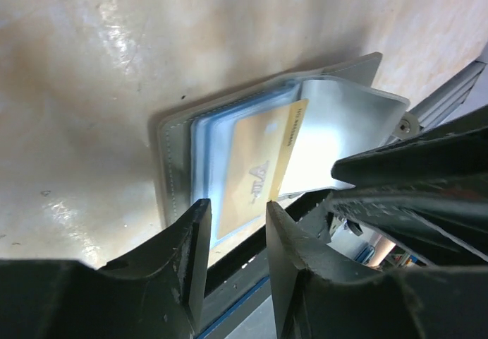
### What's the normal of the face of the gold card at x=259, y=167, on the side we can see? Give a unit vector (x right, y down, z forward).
x=0.65, y=0.53, z=-0.54

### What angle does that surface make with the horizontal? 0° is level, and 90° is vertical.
1°

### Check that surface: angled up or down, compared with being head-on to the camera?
down

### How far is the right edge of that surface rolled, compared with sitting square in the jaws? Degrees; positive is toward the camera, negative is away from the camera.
-40

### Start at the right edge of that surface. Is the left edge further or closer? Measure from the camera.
closer

